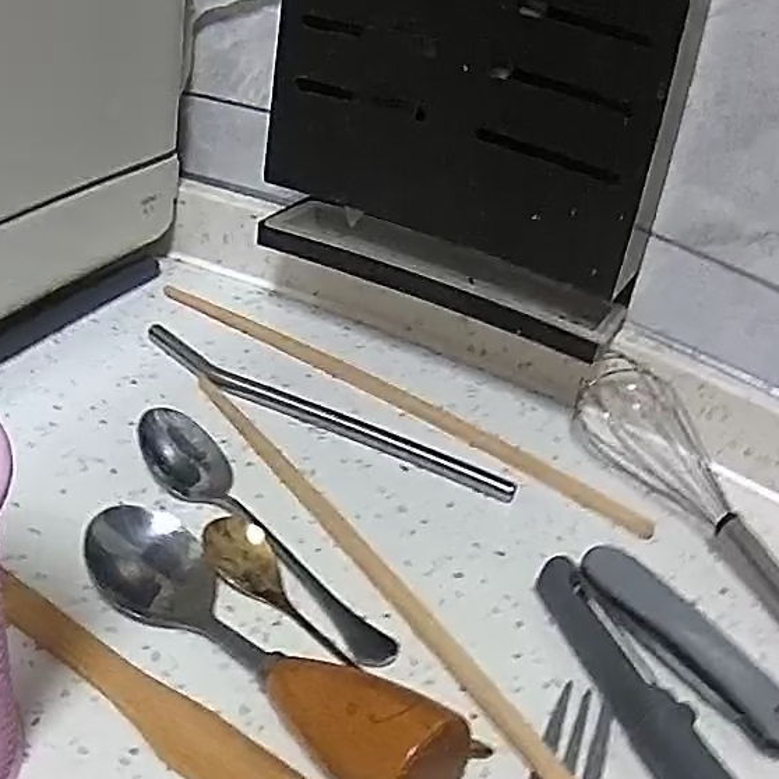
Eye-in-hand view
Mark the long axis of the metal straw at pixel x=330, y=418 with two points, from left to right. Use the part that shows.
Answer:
x=142, y=348 and x=514, y=496
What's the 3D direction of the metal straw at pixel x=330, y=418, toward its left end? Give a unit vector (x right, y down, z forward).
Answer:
(-0.90, -0.35, 0.27)
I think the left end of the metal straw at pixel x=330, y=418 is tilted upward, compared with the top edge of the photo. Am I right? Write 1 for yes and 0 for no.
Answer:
1
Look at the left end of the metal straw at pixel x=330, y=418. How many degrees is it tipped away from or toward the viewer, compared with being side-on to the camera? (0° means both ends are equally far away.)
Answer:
19° away
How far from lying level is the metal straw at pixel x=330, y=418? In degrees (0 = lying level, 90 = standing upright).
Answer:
0°
